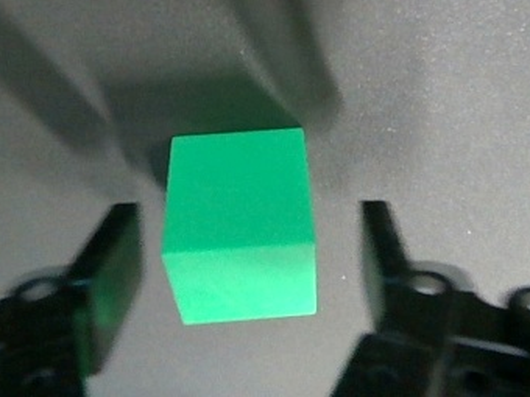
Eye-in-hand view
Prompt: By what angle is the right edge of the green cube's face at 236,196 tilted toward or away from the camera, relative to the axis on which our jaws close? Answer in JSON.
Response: {"direction": "toward", "degrees": 1}

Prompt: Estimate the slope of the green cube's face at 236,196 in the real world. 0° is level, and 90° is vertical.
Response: 86 degrees.

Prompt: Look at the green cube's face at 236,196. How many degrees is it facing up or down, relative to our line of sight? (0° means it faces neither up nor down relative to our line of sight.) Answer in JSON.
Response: {"direction": "up", "degrees": 31}

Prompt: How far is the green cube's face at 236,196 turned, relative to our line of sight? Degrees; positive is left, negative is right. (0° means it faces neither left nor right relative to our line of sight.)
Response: 7

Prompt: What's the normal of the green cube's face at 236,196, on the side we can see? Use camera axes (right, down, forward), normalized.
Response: [-0.06, -0.51, -0.86]

